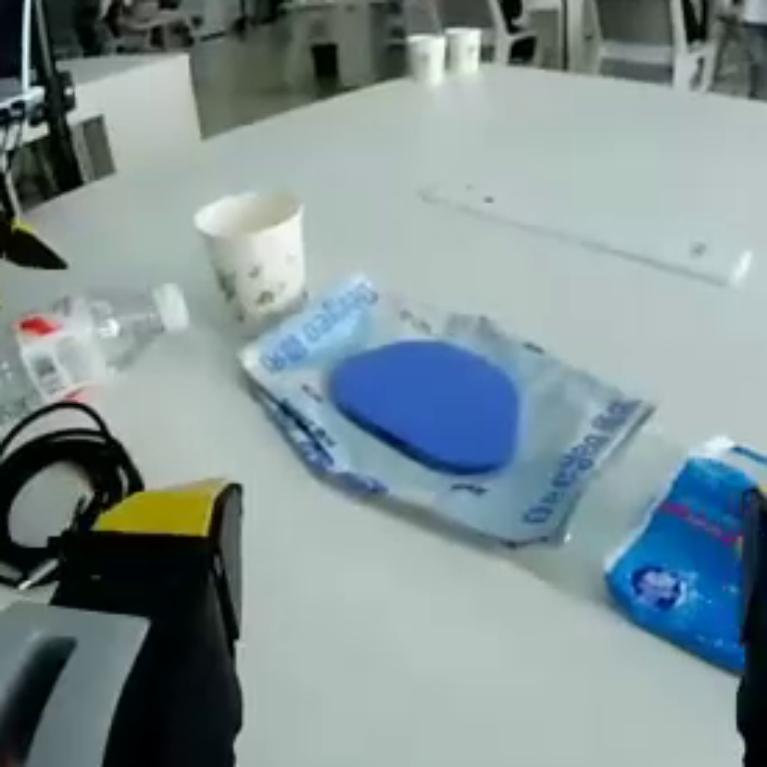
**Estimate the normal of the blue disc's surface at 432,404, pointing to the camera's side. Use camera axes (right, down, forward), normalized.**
(-0.15, -0.71, -0.68)

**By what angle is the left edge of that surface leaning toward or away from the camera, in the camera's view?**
8° away

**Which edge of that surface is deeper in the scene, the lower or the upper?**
Upper

